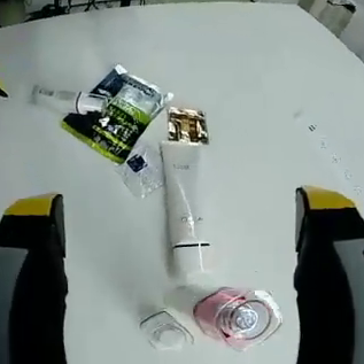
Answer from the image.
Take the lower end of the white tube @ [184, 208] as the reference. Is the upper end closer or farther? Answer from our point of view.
farther
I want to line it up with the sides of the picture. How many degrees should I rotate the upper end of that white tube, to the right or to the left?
turn it to the right by 5 deg
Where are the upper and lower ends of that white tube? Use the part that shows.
[178, 140] and [191, 275]
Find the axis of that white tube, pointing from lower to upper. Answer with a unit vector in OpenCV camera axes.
[-0.08, -0.88, 0.47]
